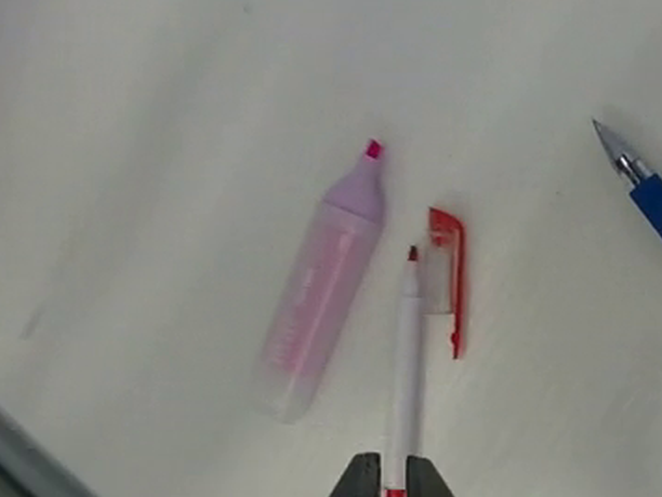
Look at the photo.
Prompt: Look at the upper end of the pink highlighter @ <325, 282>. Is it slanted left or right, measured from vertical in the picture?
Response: right

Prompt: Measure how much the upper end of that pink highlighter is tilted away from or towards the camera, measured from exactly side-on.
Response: 4° towards

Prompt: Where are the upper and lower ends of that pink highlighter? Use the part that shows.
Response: <381, 143> and <272, 417>

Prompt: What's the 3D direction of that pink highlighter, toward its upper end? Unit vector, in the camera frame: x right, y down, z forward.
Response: x=0.38, y=-0.93, z=-0.03

